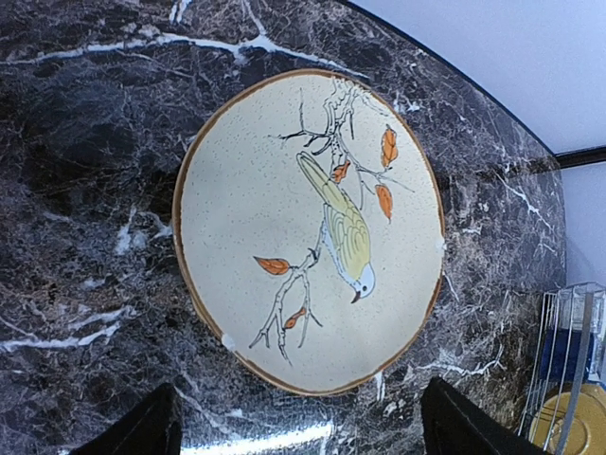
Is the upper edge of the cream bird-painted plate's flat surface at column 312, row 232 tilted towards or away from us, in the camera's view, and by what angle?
4° away
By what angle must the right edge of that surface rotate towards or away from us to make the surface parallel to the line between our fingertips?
turn it 32° towards us
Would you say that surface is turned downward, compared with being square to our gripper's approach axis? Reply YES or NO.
NO
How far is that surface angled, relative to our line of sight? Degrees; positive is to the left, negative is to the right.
-34
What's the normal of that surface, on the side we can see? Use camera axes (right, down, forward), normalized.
(0.53, -0.07, -0.84)
